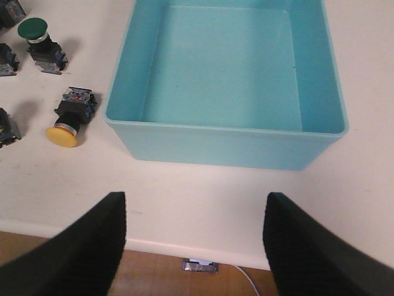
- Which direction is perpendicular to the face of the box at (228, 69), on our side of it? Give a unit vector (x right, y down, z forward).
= x=-0.01, y=-0.47, z=-0.88
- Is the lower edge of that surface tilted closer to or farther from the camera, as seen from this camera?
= Closer.
